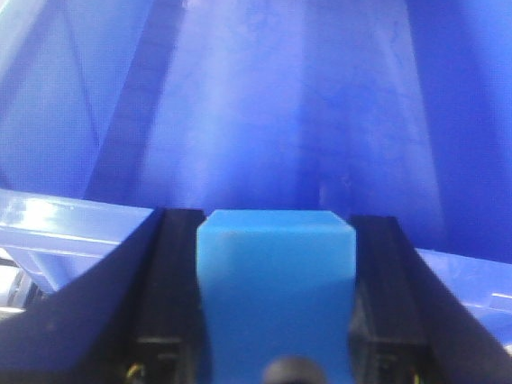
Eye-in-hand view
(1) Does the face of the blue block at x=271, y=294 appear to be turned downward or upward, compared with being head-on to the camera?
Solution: down
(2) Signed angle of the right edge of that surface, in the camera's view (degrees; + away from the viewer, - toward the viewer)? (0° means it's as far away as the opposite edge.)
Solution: 6
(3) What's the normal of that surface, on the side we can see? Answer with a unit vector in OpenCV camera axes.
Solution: (0.07, 0.19, -0.98)
